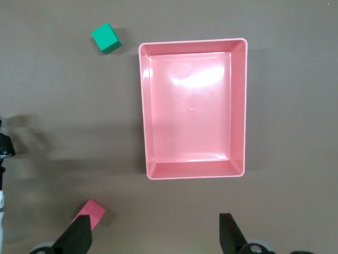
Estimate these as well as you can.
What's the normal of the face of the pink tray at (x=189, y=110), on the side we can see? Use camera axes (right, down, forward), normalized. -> [-0.04, 0.18, -0.98]
